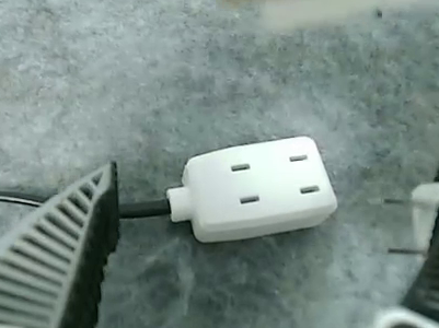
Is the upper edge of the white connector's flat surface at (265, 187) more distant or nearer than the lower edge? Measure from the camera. More distant.
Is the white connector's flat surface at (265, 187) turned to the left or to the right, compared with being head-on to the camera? Right.
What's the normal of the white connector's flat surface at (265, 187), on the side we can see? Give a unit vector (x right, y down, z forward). [0.14, -0.39, -0.91]
